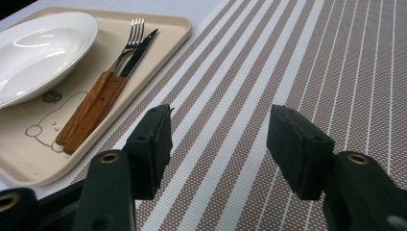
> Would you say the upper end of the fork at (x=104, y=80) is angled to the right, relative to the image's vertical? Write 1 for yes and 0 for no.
1
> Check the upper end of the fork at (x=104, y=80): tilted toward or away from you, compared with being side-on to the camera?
Away
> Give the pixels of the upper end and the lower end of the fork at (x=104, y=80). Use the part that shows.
(x=147, y=22) and (x=58, y=143)
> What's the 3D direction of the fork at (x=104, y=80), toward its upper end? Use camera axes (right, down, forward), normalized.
x=0.19, y=-0.76, z=0.62
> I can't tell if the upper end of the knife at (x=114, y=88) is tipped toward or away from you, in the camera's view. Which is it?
Away
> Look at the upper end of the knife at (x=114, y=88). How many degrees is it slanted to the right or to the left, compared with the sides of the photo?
Right by 35°
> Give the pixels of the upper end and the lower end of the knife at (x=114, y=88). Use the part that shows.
(x=157, y=28) and (x=68, y=153)
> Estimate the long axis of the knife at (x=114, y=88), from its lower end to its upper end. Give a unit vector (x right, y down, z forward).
x=0.24, y=-0.77, z=0.60
